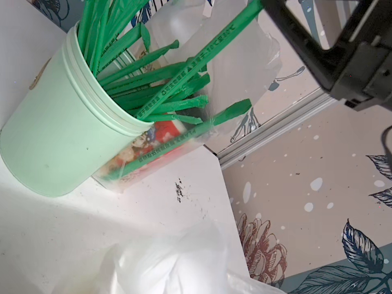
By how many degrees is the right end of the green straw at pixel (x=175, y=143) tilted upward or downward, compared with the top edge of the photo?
up by 29 deg
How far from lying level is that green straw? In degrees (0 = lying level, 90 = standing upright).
83 deg
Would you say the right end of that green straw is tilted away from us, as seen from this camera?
no
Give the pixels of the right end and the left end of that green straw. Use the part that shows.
(x=250, y=101) and (x=107, y=180)
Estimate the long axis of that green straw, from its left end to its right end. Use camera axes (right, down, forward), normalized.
(0.84, -0.38, -0.39)
